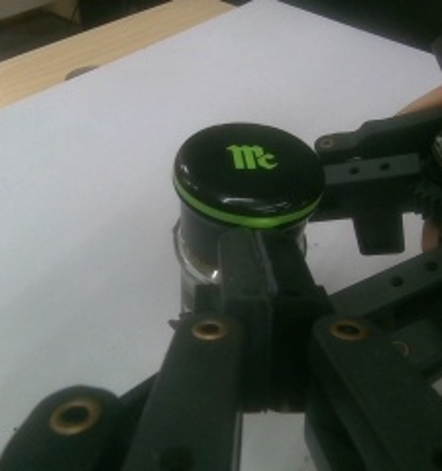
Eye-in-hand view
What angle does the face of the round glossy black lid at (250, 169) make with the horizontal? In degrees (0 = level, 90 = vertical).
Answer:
3 degrees
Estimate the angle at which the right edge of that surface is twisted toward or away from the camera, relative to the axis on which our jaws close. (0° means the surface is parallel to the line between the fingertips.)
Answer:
6 degrees away
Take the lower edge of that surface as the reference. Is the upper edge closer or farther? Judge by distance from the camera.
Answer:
Farther
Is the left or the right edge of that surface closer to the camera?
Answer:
Left
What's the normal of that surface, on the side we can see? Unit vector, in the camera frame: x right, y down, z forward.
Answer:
(0.11, -0.63, -0.77)
